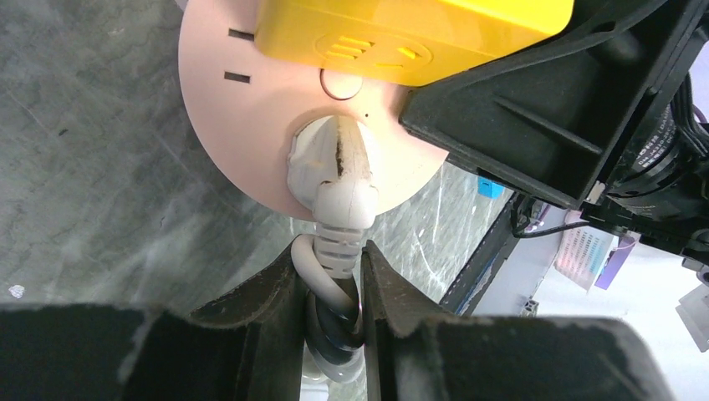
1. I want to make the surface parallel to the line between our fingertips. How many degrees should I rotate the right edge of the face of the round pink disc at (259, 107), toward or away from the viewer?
turn it toward the viewer by 14°
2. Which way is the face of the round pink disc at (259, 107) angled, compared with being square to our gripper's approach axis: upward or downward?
up
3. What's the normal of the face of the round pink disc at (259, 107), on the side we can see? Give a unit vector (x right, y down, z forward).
x=0.23, y=0.31, z=-0.92
